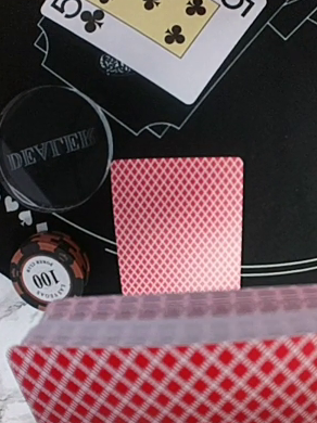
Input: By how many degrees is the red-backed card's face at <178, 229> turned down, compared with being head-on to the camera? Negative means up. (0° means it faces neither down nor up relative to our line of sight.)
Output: 20
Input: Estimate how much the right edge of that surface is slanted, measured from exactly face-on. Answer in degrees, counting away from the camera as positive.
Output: -1
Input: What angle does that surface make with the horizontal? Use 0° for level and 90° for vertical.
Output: 1 deg.
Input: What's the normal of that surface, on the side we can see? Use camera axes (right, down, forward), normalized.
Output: (-0.07, 0.30, -0.95)
